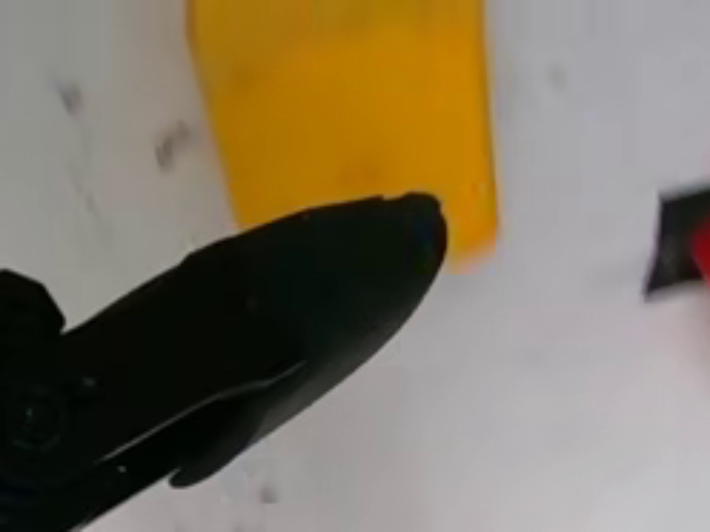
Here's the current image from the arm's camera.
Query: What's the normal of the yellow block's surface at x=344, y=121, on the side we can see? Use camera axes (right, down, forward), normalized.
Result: (0.17, 0.51, -0.84)
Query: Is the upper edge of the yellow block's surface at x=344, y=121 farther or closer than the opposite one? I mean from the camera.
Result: Closer
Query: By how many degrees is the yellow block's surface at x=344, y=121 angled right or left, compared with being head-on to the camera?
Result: 11 degrees right
